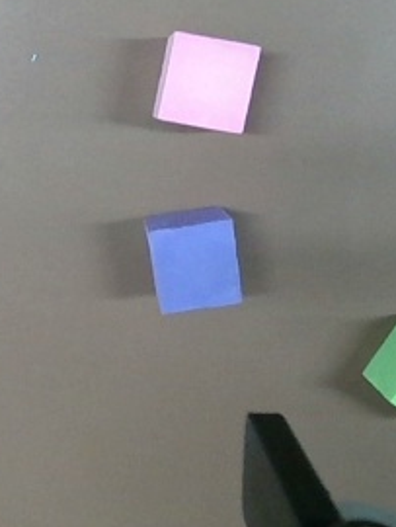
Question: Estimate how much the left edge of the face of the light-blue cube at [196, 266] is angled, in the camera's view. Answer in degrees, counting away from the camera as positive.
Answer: -8

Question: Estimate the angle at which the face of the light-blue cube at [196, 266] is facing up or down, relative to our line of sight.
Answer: down by 15°

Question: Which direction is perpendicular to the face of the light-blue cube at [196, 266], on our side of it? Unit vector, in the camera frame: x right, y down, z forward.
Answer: (0.14, 0.25, -0.96)

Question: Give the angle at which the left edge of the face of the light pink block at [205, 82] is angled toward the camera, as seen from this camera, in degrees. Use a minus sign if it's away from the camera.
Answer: 7

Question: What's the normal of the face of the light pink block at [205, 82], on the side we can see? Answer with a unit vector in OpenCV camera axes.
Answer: (0.11, 0.25, -0.96)

